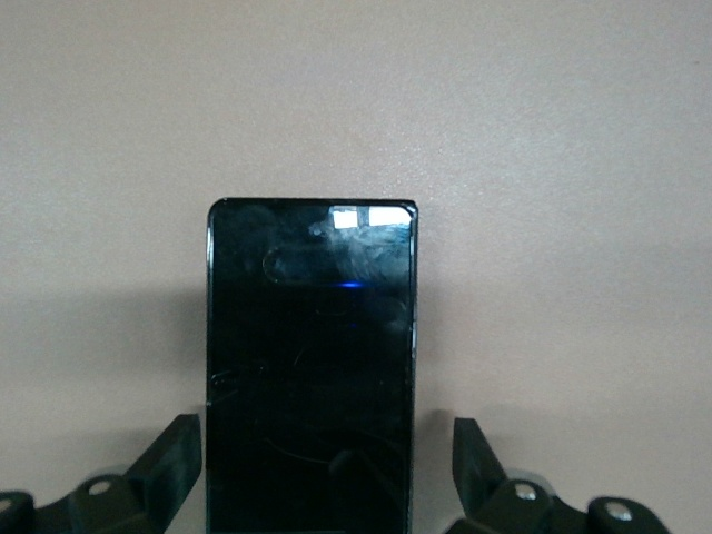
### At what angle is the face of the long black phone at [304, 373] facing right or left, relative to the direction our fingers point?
Left by 1 deg.

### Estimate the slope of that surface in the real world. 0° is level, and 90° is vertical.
1 deg.

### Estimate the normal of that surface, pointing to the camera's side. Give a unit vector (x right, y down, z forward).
[-0.01, 0.02, -1.00]

